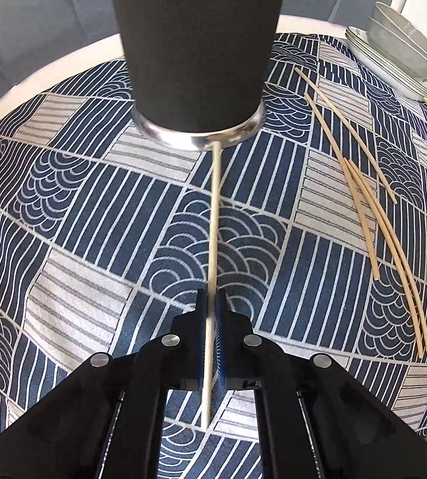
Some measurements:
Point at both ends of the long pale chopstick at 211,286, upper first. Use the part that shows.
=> 217,141 and 205,429
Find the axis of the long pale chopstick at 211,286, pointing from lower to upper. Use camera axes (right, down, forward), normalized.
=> (0.04, -0.96, 0.29)
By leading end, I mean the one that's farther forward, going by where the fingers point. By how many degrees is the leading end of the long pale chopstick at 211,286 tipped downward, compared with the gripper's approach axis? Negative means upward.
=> -58
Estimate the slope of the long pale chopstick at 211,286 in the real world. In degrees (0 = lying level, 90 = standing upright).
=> 0 degrees.
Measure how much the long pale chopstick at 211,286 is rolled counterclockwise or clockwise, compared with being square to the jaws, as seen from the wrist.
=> Clockwise by 3 degrees.
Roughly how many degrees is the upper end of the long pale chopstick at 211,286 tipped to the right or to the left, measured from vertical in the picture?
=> To the right by 2 degrees.
